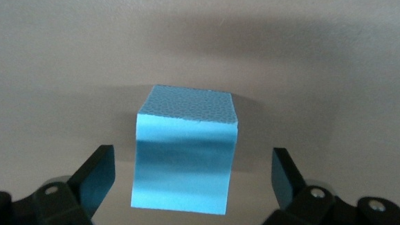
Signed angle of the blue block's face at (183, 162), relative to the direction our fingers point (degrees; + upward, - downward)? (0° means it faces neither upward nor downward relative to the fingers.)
-5
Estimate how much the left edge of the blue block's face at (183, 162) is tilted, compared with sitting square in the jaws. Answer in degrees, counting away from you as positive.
-2
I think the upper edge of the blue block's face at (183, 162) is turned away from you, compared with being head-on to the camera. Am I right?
No
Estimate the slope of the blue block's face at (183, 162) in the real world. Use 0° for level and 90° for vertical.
1 deg
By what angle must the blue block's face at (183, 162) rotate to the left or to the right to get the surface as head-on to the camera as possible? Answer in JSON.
{"turn": "right", "degrees": 3}
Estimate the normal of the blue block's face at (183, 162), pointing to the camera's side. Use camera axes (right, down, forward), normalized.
[0.01, 0.35, -0.94]
